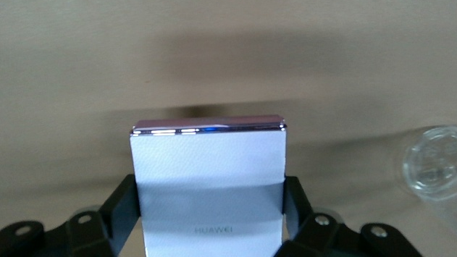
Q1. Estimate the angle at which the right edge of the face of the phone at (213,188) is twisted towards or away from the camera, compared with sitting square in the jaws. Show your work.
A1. Normal (right, down, forward): x=0.03, y=0.40, z=-0.92
Line between the fingertips: x=1.00, y=-0.01, z=-0.01
Result: away from the camera by 2°

